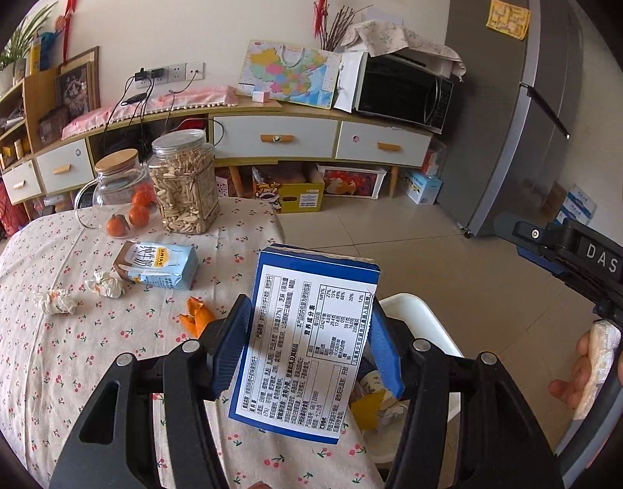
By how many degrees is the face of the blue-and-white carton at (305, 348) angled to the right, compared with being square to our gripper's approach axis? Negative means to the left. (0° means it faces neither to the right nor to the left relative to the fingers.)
-6
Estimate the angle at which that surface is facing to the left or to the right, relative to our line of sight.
Left by 5 degrees.
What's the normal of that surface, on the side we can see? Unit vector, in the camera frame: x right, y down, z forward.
[-0.06, -0.27, -0.96]
